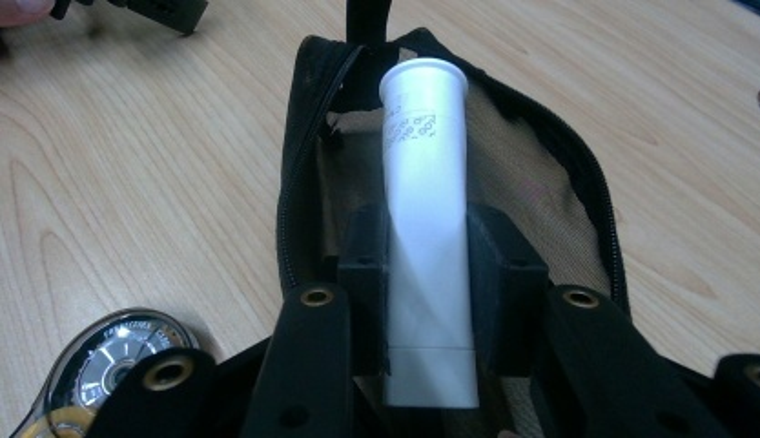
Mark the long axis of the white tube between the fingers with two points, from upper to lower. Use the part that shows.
(422, 58) and (434, 407)

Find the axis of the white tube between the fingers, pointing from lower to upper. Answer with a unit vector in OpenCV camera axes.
x=0.00, y=-0.96, z=0.29

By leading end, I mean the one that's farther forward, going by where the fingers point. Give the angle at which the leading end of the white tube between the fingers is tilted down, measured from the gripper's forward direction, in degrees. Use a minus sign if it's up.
-55

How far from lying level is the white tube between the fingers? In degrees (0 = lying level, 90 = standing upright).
13 deg

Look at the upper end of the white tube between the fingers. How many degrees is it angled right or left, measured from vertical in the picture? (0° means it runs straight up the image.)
Left by 2 deg

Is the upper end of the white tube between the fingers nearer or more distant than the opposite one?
More distant

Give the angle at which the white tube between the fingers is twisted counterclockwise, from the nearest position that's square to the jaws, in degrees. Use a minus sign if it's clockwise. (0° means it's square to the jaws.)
0

